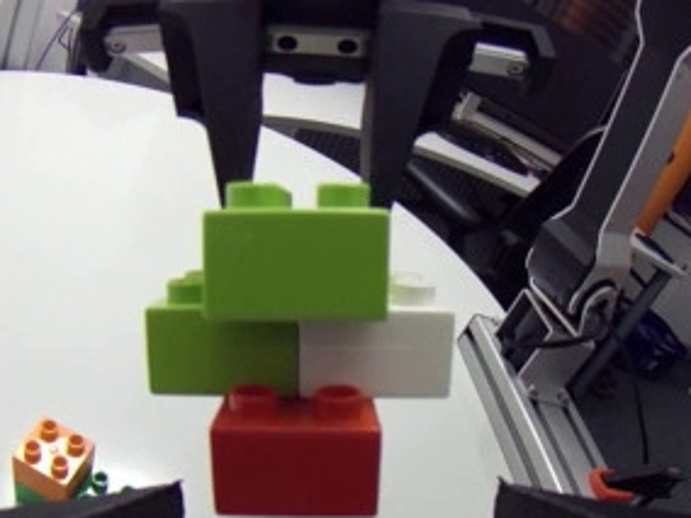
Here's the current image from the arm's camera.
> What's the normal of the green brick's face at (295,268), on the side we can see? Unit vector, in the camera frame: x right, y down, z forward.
[0.07, 0.10, -0.99]
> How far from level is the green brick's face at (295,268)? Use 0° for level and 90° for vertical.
69 degrees.
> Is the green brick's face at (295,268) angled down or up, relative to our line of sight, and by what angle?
6 degrees down.
